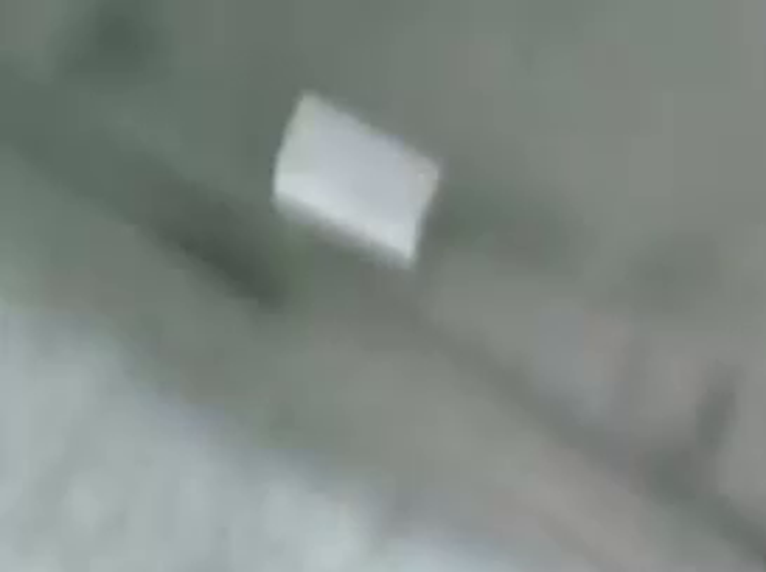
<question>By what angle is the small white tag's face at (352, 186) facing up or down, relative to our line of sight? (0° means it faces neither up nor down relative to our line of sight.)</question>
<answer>8 degrees down</answer>
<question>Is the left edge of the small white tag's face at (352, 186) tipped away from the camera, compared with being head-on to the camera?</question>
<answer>yep</answer>
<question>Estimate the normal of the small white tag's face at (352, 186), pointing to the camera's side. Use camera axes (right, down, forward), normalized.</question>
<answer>x=-0.36, y=0.19, z=-0.91</answer>
